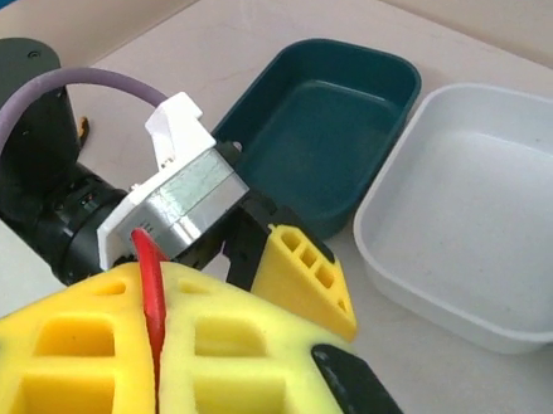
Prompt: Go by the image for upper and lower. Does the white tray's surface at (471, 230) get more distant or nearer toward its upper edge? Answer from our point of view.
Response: More distant

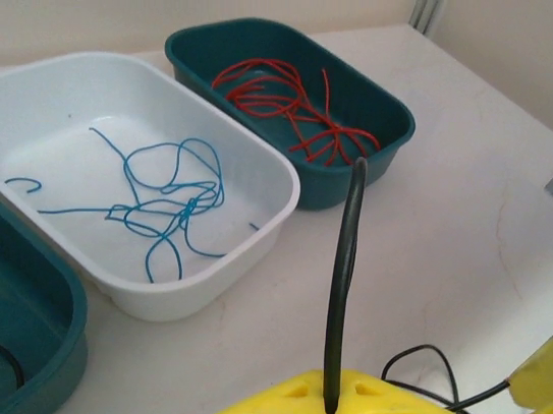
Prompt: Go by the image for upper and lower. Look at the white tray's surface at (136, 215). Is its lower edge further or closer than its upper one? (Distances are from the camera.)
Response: Closer

